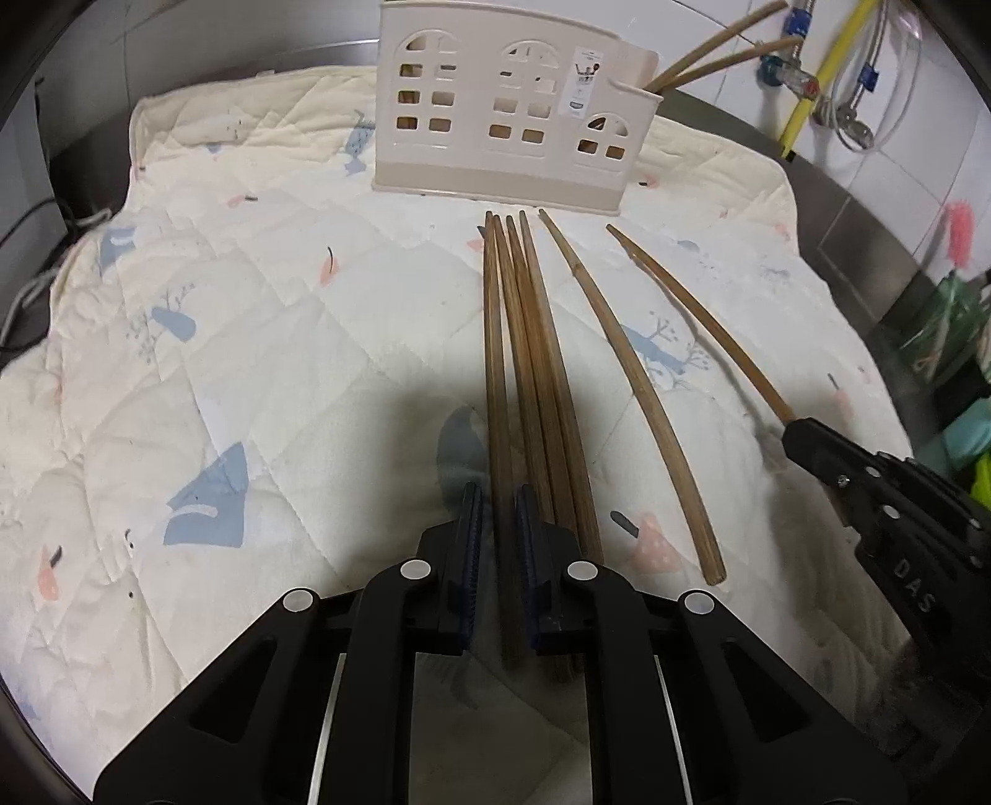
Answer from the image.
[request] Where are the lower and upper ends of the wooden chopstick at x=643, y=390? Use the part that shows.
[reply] x=720, y=582 and x=541, y=209
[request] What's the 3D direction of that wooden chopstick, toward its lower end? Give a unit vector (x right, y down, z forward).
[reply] (0.22, 0.83, -0.51)
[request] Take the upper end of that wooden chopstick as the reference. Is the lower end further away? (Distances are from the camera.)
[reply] No
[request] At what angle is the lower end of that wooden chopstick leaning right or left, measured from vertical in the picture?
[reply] 26 degrees right
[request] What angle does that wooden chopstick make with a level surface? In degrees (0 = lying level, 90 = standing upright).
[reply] 0 degrees
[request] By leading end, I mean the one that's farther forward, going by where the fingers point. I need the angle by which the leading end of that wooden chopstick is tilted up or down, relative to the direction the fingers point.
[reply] 43 degrees up
